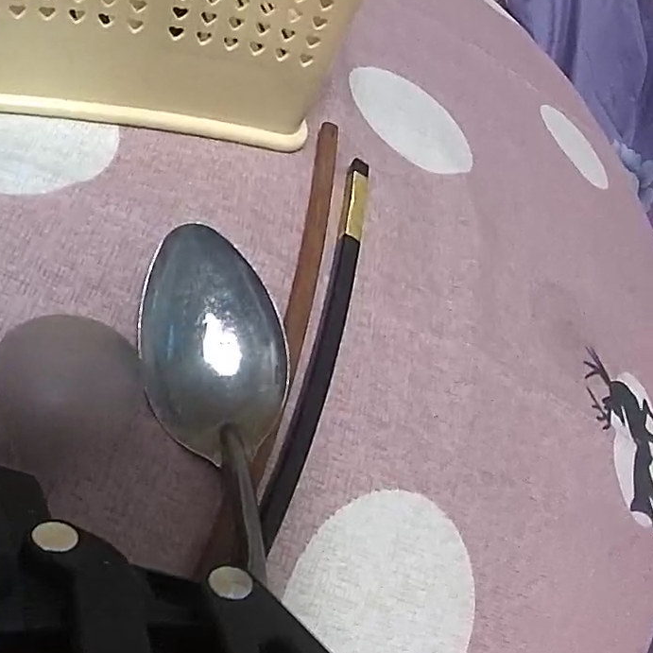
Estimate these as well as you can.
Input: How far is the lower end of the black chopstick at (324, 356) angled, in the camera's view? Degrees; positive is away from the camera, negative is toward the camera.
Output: -40
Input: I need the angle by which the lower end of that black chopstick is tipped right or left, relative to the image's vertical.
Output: left by 15 degrees
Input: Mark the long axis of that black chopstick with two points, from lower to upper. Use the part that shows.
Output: (257, 543) and (360, 160)
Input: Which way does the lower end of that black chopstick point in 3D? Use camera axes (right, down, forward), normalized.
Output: (-0.20, 0.76, -0.62)
